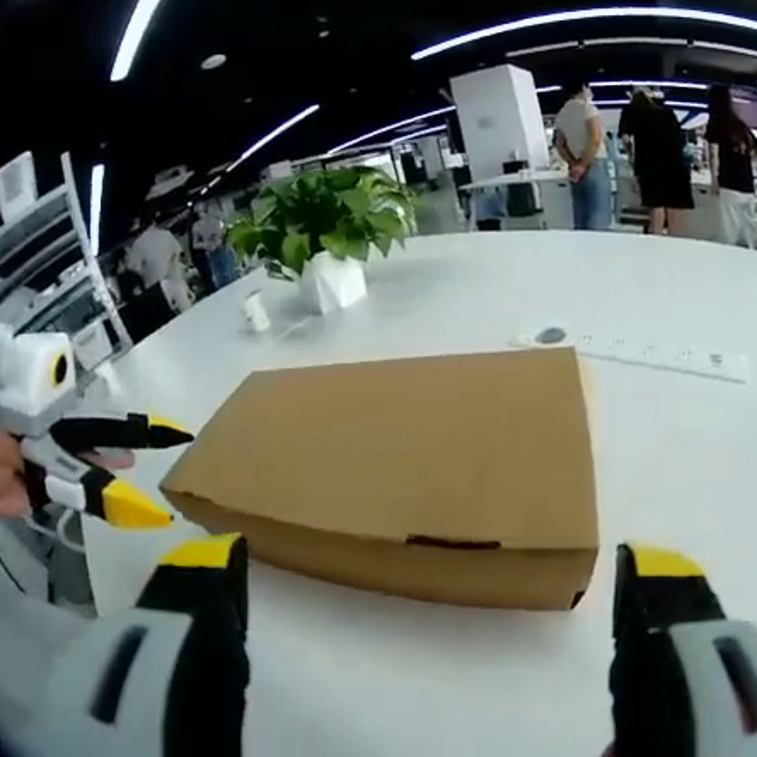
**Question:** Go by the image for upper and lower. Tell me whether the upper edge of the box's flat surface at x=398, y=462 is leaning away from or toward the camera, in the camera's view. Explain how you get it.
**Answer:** Normal (right, down, forward): (-0.31, -0.81, -0.50)
Result: Away from the camera.

